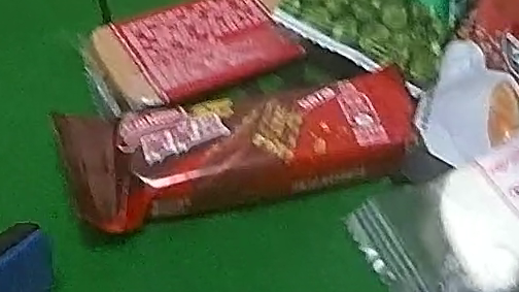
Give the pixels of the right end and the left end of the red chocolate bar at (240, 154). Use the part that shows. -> (415, 117) and (65, 186)
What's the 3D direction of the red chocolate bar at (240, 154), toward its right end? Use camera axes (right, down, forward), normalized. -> x=0.95, y=-0.19, z=0.23
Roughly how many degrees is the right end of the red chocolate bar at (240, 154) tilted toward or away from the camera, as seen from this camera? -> 12° away
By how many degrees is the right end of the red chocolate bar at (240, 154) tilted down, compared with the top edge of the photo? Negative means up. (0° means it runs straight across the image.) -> -11
